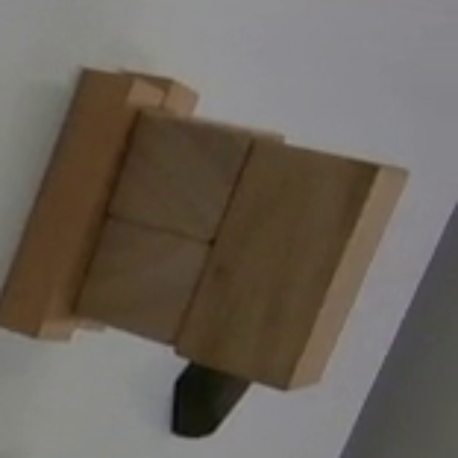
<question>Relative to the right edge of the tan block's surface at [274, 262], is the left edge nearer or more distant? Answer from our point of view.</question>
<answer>More distant</answer>
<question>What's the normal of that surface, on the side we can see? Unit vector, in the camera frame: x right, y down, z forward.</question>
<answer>x=-0.30, y=-0.02, z=-0.95</answer>
